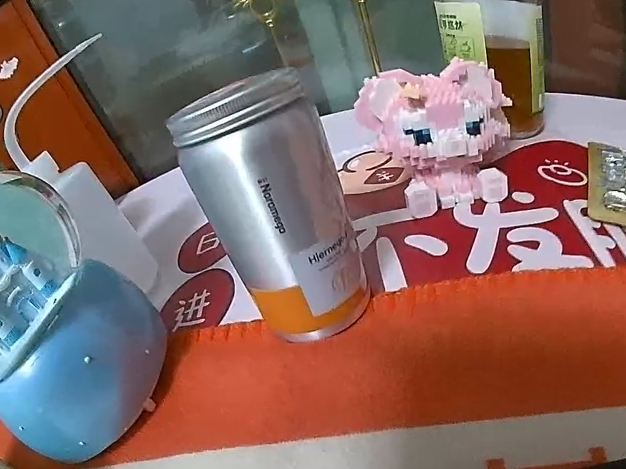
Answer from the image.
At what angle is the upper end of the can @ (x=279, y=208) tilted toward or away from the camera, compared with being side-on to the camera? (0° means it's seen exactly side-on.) 21° toward the camera
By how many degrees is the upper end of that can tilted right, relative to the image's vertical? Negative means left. -22
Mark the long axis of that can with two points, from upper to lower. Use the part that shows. (x=228, y=85) and (x=331, y=335)
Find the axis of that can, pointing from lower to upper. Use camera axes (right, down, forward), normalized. x=-0.32, y=-0.86, z=-0.41
